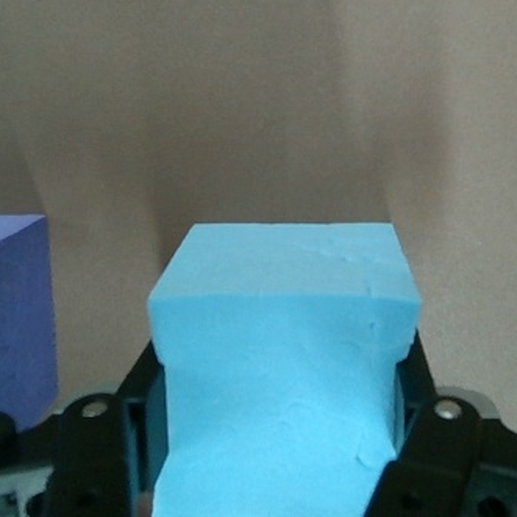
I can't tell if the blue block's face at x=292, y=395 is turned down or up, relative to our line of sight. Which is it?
Down.

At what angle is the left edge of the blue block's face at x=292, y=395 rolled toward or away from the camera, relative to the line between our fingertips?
Toward the camera by 3°.

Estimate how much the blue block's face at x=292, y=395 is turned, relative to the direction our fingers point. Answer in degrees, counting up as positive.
-3

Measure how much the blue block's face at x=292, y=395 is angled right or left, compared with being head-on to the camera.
0°.

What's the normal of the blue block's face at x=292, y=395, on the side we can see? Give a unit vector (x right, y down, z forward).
(-0.06, 0.31, -0.95)

